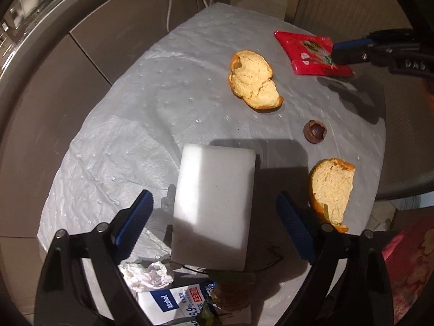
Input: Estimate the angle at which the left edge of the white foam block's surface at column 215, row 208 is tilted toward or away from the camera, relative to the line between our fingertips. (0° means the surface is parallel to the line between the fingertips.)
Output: 4 degrees away
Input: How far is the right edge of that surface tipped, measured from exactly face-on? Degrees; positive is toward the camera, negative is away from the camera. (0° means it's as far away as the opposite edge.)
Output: 3
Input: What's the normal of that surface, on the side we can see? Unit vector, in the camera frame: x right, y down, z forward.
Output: x=-0.05, y=-0.22, z=-0.97
